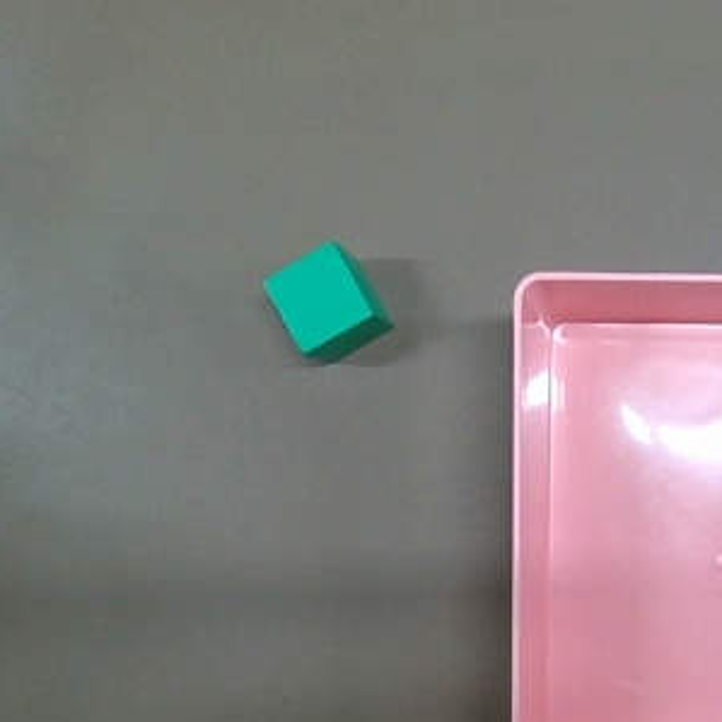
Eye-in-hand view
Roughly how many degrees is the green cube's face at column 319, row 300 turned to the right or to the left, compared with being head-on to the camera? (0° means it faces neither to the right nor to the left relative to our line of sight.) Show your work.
Normal (right, down, forward): (-0.27, -0.08, -0.96)
Result: Left by 18°.
